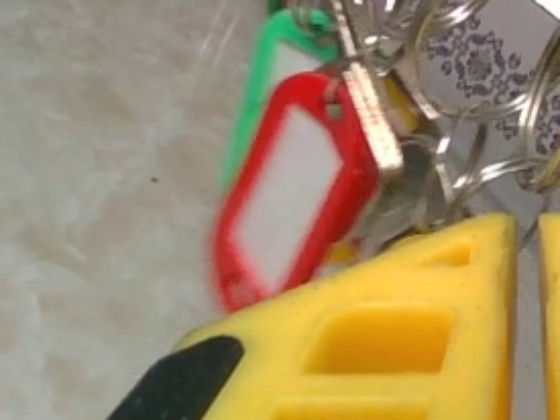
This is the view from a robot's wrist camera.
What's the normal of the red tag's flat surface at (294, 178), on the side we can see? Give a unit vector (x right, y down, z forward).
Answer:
[-0.74, 0.14, -0.66]
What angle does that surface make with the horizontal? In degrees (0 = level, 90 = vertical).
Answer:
87°
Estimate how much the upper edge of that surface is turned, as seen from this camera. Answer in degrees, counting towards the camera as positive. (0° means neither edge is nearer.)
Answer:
10
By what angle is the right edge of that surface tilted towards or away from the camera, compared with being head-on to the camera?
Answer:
Towards by 47°
